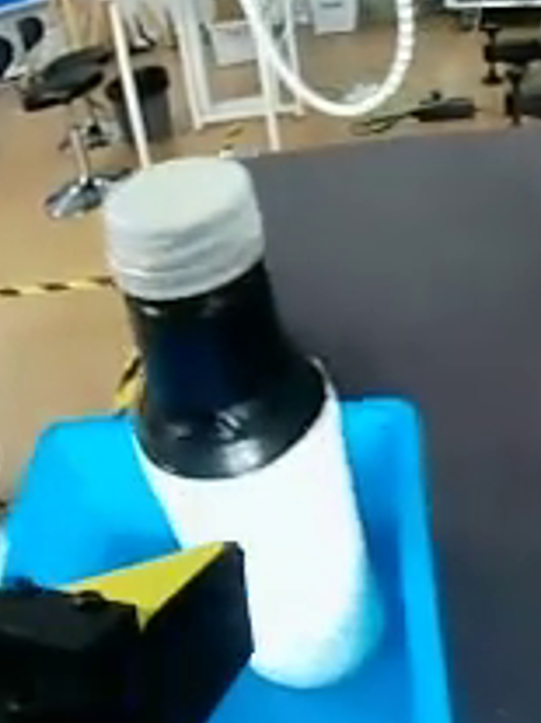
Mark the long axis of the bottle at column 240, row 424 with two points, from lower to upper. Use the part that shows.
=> column 350, row 674 and column 158, row 164
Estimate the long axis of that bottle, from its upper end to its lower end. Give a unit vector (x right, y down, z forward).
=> [0.26, 0.82, 0.51]
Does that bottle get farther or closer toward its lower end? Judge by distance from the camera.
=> Farther
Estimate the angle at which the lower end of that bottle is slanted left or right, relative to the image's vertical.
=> 21° right
